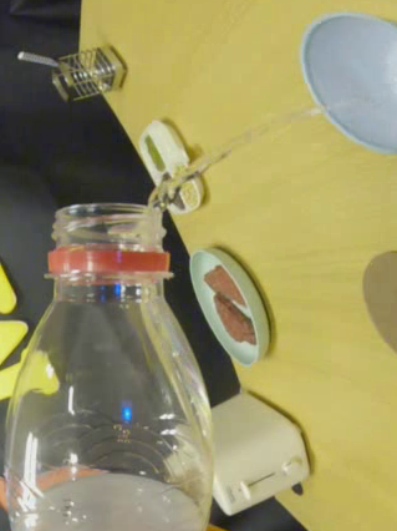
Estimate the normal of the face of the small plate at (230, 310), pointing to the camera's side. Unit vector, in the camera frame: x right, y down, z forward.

x=-0.86, y=0.31, z=-0.40

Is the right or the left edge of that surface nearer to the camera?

Right.

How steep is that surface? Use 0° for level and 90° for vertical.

1°.

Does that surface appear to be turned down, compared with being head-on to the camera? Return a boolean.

True

